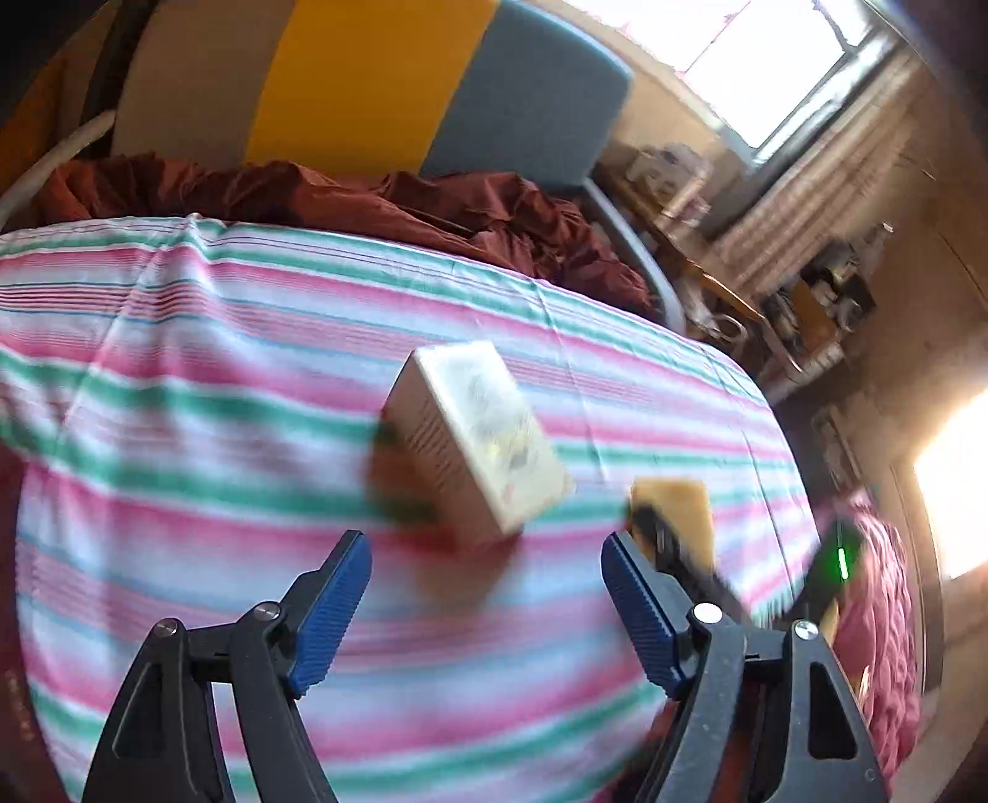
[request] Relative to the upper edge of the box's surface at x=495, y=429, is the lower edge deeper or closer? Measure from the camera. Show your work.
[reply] Normal (right, down, forward): [0.44, -0.51, -0.74]
Result: Closer
